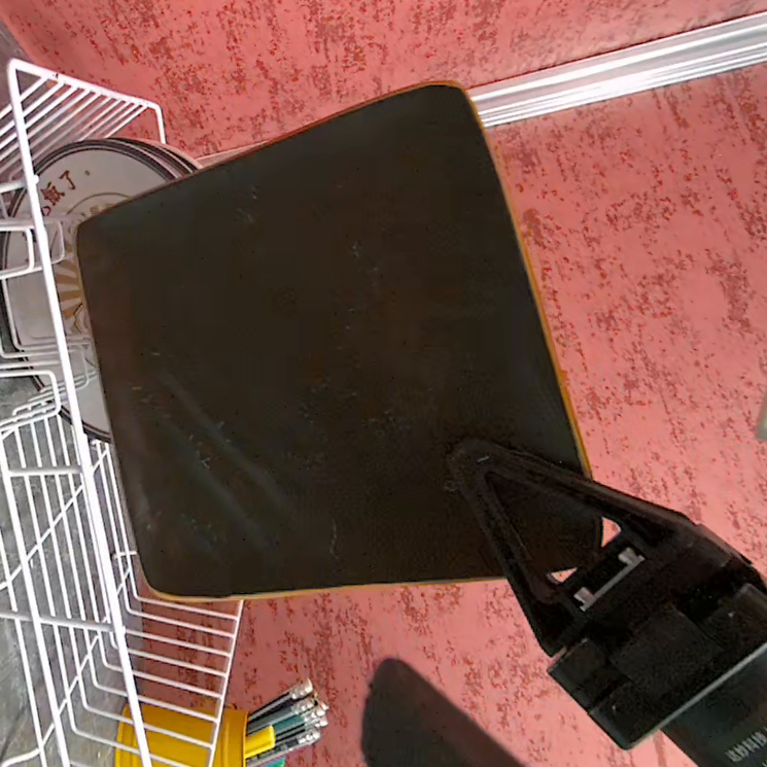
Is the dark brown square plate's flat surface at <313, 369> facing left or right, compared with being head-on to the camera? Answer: left
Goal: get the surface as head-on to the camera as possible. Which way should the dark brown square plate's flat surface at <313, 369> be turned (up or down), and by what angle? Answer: turn it 5 degrees up
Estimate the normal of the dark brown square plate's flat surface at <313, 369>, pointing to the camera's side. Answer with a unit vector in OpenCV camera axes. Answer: (-0.12, 0.09, -0.99)
